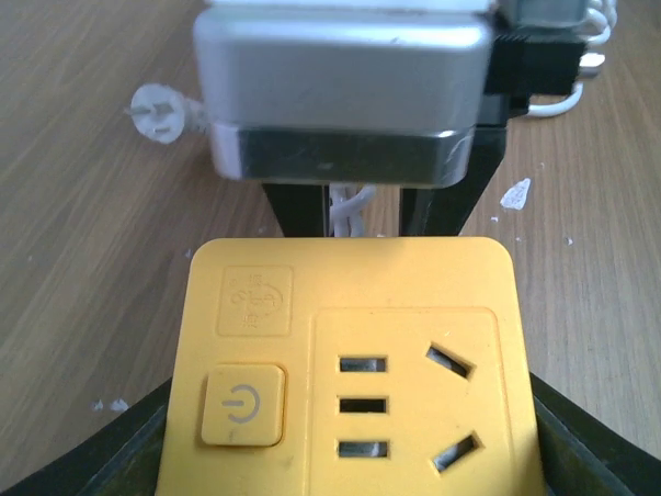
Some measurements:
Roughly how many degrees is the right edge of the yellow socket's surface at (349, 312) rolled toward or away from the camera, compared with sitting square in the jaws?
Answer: toward by 1 degree
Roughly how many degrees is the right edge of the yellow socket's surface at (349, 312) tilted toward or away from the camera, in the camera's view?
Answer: toward by 2 degrees
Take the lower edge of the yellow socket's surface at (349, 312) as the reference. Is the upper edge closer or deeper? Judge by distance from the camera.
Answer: deeper
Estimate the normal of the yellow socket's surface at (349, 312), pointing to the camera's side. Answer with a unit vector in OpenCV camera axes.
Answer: x=-0.07, y=-0.35, z=-0.93
